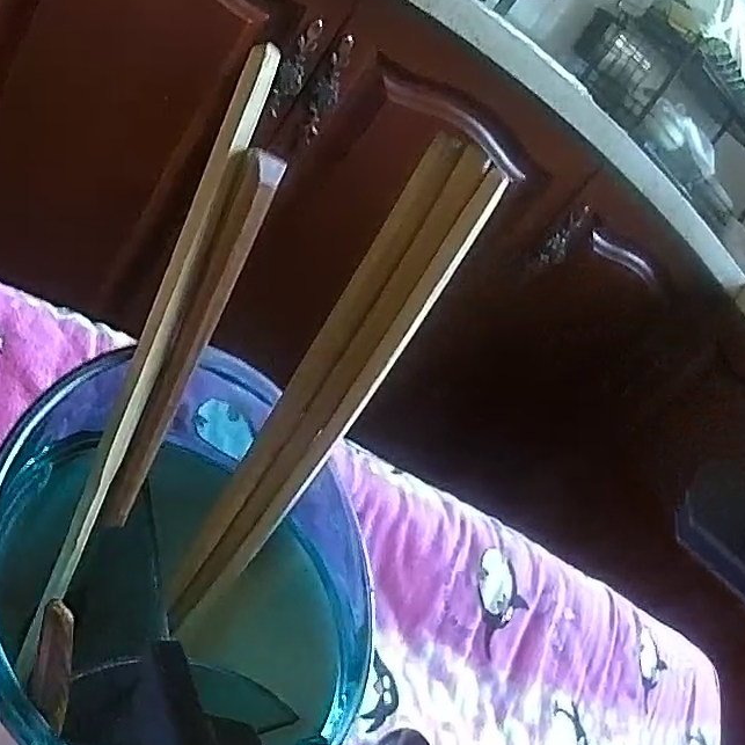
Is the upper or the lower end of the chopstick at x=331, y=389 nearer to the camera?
The upper end.

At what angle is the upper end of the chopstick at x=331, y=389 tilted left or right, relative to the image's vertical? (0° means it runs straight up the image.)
Right by 33 degrees.

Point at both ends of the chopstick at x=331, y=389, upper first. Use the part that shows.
x=476, y=146 and x=168, y=624

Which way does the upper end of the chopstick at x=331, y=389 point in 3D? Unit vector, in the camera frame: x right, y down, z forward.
[0.56, -0.83, -0.10]

